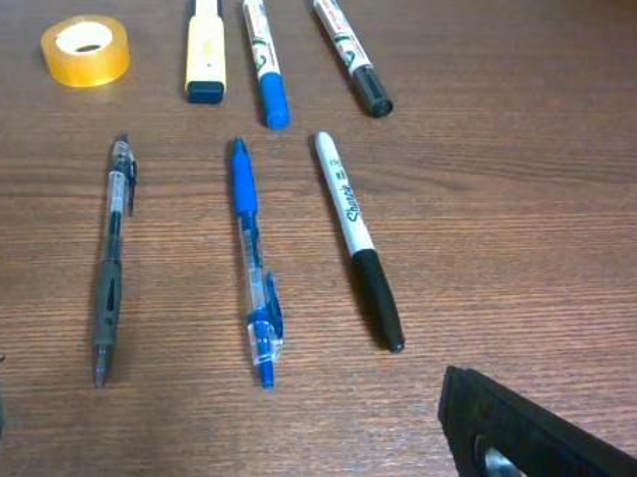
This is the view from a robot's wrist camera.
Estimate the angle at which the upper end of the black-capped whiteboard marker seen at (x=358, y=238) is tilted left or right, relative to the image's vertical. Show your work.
Ends: upper (x=320, y=132); lower (x=398, y=351)
Result: Left by 20 deg.
